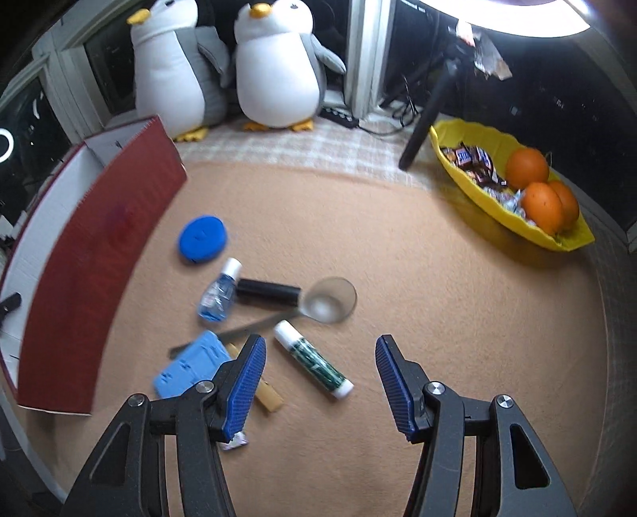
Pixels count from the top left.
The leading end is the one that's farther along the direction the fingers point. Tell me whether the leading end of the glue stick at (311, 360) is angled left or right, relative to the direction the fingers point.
Left
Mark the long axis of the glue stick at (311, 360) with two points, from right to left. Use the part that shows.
(347, 394) and (277, 324)
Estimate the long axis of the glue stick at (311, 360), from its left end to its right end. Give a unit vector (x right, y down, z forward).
x=0.70, y=0.62, z=-0.35
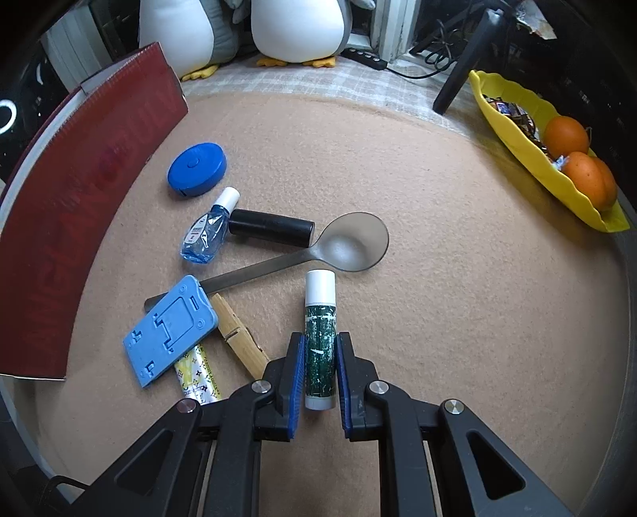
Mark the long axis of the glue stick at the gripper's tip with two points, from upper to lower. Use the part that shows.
(321, 269) and (319, 410)
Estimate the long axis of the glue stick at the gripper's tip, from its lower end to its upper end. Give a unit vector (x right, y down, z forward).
x=0.02, y=-0.94, z=0.35
